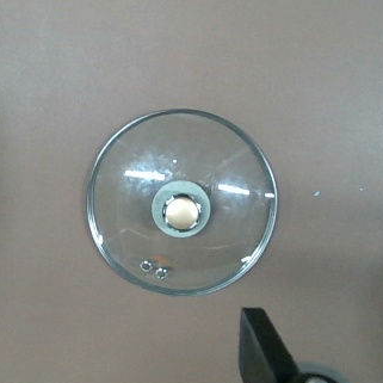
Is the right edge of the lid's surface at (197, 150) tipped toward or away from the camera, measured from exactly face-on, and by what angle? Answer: 5° away.
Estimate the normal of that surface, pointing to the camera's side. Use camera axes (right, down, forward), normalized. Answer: (0.07, 0.14, -0.99)
